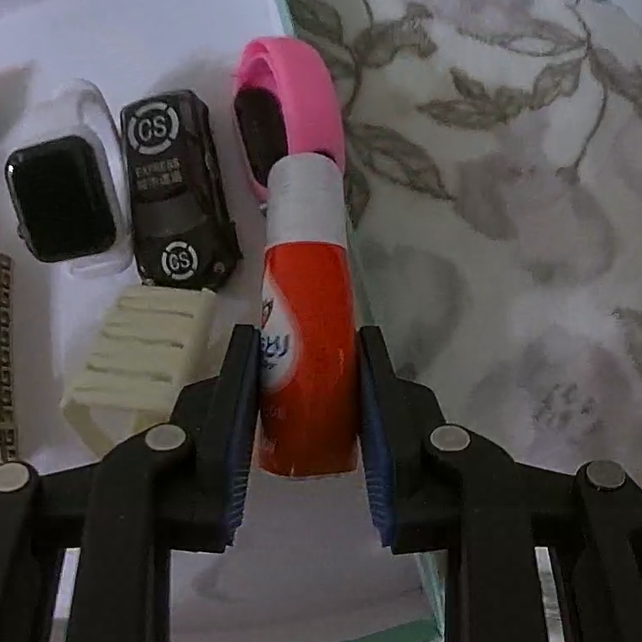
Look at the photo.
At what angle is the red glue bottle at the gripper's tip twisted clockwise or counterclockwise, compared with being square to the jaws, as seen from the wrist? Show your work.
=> Ends: upper 306,153; lower 306,476
Axis, lower to upper (right, down, forward): (-0.01, -0.97, 0.26)
Fingers: (-0.04, -0.46, 0.88)
Result: 0 deg.
